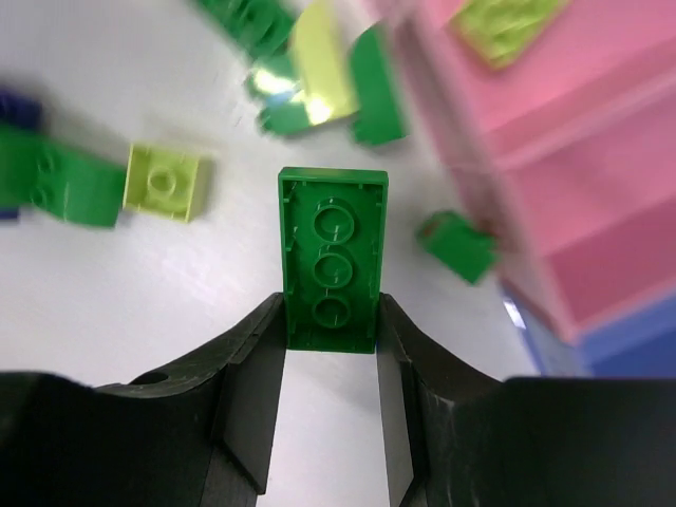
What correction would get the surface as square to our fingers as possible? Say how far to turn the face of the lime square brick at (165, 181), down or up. Turn it down by 34°.
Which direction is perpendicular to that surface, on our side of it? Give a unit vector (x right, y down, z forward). x=0.02, y=0.28, z=-0.96
